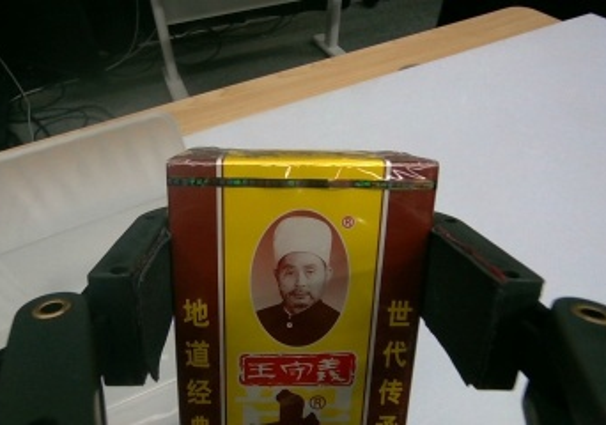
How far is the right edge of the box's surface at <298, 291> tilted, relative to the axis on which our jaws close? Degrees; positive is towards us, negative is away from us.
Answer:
0
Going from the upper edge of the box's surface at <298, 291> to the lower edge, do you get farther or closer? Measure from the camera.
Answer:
Farther.
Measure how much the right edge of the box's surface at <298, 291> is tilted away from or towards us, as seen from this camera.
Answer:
6° away.
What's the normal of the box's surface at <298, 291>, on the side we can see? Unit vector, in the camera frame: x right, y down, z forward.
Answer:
(0.11, 0.19, -0.98)
